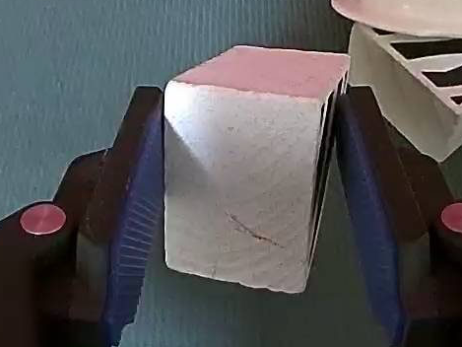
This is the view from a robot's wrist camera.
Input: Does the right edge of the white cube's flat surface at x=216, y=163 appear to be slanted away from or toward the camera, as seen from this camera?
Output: Toward the camera.
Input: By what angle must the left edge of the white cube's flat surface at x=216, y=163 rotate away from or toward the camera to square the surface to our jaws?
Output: Turn it 19 deg toward the camera.
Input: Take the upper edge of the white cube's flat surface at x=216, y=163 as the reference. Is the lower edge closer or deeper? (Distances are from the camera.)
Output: Deeper.
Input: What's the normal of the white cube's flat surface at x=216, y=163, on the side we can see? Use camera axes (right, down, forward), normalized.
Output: (-0.36, 0.42, -0.83)
